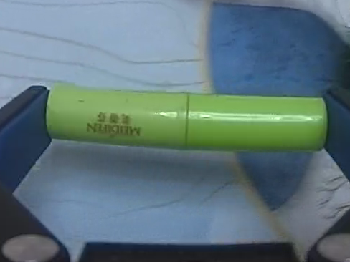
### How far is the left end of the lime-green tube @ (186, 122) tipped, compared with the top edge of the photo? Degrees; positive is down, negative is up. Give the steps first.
Ends: left (45, 112); right (328, 126)
Result: -3

